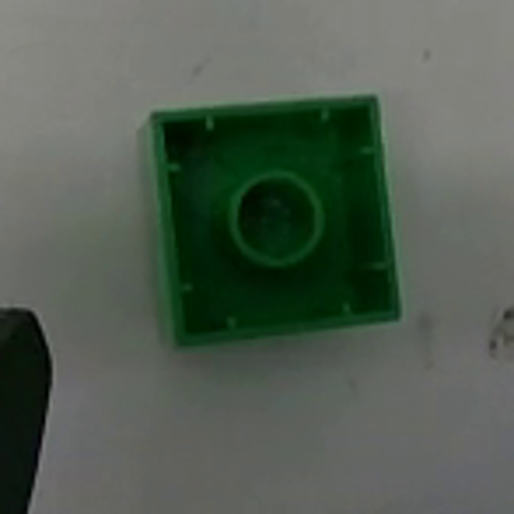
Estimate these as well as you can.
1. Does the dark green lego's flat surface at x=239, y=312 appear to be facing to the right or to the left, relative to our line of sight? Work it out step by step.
Normal (right, down, forward): x=0.20, y=-0.06, z=-0.98
Result: right
